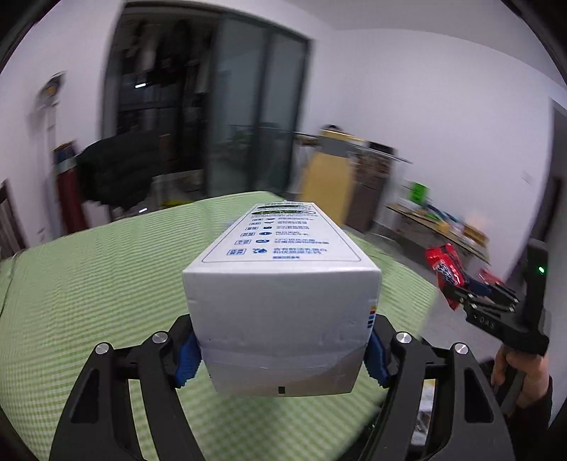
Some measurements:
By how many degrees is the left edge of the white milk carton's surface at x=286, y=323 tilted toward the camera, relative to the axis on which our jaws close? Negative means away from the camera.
-2
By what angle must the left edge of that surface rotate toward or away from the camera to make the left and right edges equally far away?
0 degrees
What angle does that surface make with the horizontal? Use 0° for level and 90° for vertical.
75 degrees
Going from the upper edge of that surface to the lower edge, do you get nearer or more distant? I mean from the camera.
More distant
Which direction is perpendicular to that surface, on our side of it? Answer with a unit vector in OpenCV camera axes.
[-0.01, 0.22, -0.98]
